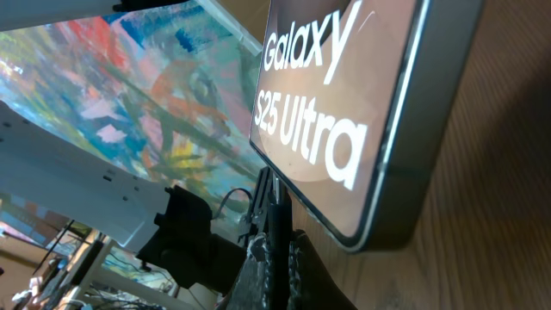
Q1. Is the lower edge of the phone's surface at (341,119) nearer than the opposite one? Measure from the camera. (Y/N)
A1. Y

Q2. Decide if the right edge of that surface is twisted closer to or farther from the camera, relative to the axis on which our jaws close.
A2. closer to the camera

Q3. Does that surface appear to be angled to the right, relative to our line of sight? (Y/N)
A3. N

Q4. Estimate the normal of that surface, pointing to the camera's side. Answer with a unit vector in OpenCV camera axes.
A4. x=-0.95, y=-0.12, z=-0.30

